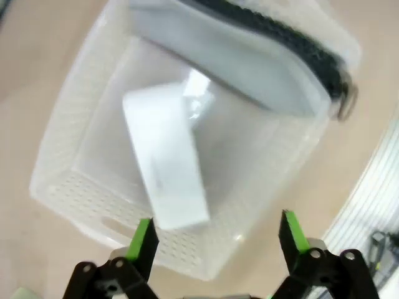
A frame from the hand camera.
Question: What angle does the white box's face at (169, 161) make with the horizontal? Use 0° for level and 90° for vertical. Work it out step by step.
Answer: Normal (right, down, forward): x=0.17, y=0.27, z=-0.95
Up: x=0.06, y=0.23, z=-0.97
Result: 7 degrees

